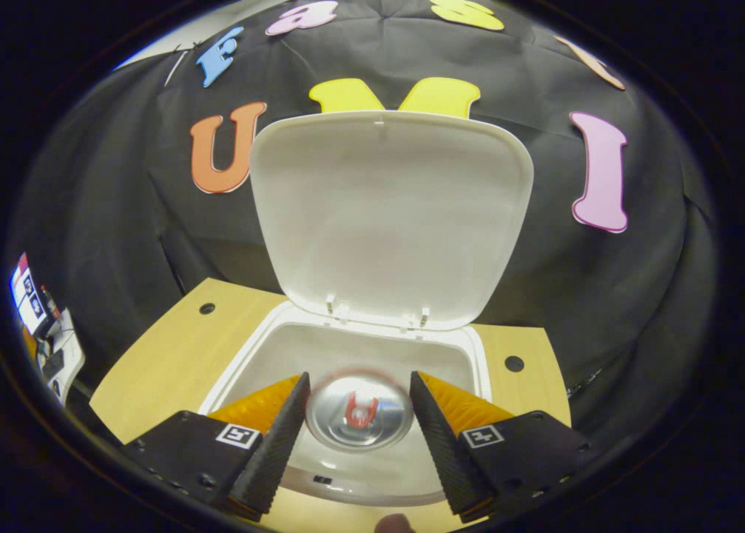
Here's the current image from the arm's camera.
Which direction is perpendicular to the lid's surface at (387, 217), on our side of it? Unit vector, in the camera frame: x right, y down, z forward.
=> x=-0.12, y=0.56, z=-0.82
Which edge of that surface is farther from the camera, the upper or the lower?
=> The lower edge
